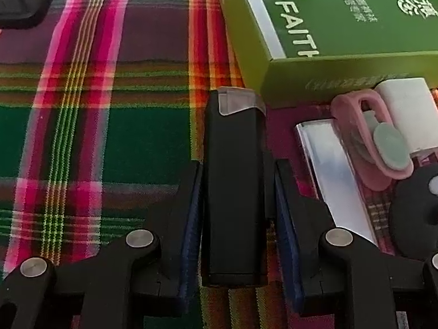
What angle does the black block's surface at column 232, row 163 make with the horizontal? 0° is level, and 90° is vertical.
5 degrees.

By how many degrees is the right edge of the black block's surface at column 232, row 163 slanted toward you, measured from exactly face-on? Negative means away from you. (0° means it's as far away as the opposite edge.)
-3

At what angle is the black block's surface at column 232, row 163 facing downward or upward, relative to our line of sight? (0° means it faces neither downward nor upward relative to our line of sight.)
24 degrees up.

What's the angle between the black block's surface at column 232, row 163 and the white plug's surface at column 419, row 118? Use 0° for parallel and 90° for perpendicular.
7 degrees.

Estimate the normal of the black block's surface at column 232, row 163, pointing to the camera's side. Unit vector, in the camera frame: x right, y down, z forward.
(0.02, -0.40, -0.92)

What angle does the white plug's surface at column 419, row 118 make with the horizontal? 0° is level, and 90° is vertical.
3 degrees.

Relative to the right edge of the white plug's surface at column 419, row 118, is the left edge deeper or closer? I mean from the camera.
Closer.

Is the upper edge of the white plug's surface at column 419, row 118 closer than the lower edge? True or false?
False.

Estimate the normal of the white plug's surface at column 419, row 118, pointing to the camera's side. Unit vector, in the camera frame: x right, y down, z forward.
(0.12, -0.35, -0.93)

